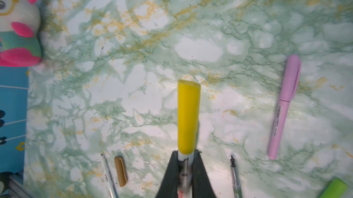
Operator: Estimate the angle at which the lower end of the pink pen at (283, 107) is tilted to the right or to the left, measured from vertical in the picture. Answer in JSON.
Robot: {"direction": "left", "degrees": 14}
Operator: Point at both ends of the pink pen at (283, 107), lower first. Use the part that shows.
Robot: (270, 158) and (296, 54)
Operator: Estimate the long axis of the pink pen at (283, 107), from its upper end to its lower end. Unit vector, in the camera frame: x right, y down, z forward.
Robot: [-0.18, 0.96, 0.20]
